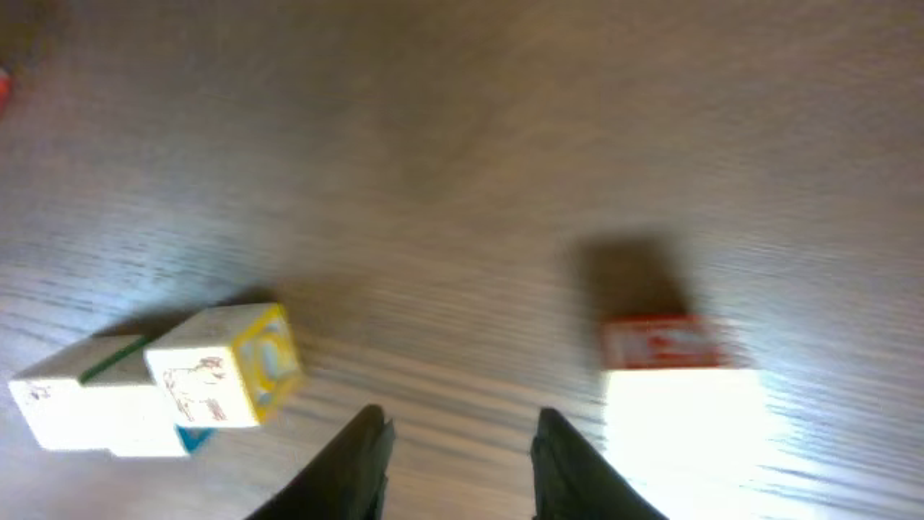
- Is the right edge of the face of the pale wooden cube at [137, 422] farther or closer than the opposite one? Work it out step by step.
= Normal (right, down, forward): x=-0.18, y=0.34, z=-0.92
Result: Closer
